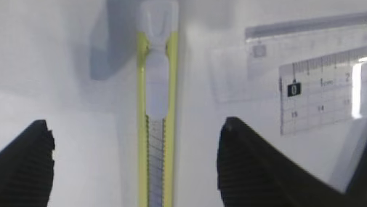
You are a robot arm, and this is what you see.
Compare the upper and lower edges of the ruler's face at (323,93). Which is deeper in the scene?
The lower edge.

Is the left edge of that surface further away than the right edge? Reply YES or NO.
NO

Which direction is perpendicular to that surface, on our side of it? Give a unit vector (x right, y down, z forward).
x=0.25, y=0.49, z=-0.83

